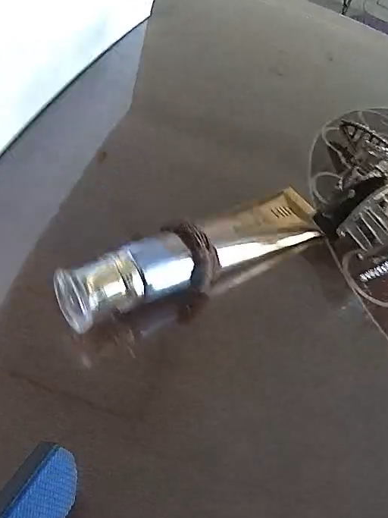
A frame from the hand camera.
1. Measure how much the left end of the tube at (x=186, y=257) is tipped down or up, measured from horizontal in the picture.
20 deg down
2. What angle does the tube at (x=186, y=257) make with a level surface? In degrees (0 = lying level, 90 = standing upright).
2 deg
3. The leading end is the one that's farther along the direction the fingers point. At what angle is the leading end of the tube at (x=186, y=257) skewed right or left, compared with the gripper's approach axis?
48 deg right
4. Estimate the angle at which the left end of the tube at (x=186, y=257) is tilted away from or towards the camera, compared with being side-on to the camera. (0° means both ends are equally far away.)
33 deg towards
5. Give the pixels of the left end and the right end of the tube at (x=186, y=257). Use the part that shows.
(x=59, y=306) and (x=314, y=212)
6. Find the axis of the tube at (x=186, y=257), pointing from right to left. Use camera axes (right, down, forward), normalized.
x=-0.81, y=0.30, z=-0.51
